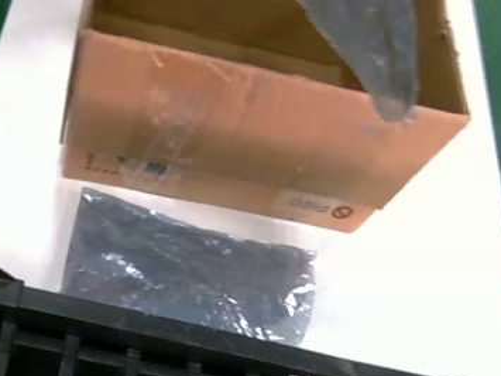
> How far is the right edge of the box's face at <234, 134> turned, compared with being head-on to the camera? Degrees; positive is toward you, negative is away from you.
-1
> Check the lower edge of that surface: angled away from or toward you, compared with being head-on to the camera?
away
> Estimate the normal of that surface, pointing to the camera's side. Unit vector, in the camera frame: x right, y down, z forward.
[0.01, 0.79, -0.61]
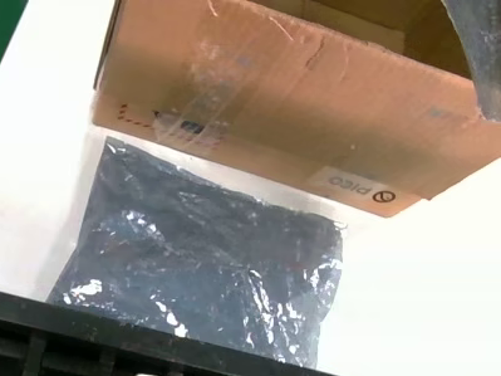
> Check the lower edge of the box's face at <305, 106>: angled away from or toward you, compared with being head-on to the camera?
away
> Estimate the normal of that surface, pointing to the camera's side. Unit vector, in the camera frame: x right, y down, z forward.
[-0.12, 0.84, -0.53]
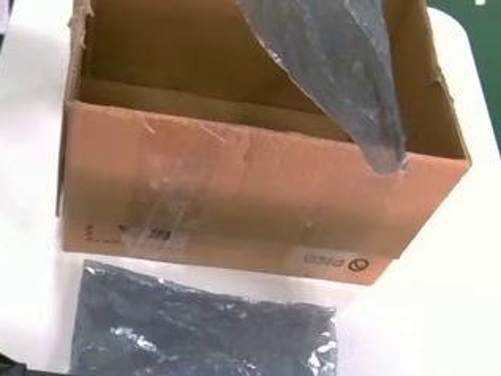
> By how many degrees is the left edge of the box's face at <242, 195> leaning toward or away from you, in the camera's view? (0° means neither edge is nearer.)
toward by 5°
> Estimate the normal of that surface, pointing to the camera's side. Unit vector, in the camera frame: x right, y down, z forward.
[0.07, 0.73, -0.68]
